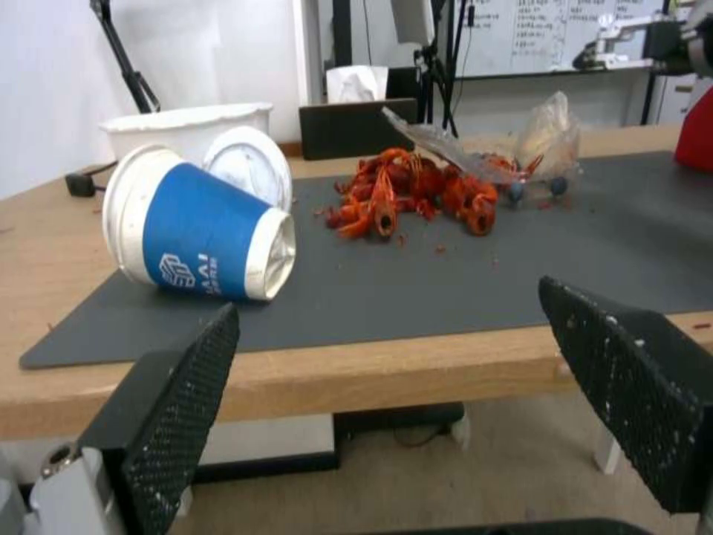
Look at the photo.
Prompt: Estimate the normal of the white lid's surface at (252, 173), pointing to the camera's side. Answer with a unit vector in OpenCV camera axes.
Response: [0.18, 0.12, -0.98]

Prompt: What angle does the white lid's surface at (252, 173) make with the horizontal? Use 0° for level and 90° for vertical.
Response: 75 degrees

